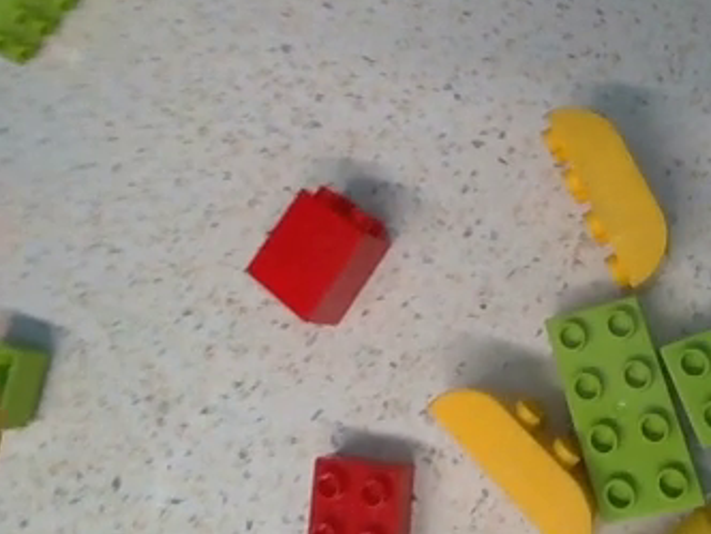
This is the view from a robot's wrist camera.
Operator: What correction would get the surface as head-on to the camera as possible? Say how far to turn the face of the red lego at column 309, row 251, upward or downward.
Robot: turn it down by 6 degrees
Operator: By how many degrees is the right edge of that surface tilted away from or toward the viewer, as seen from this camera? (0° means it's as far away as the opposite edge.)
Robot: toward by 24 degrees
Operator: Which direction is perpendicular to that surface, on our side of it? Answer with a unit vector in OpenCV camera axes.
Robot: (-0.36, -0.08, -0.93)
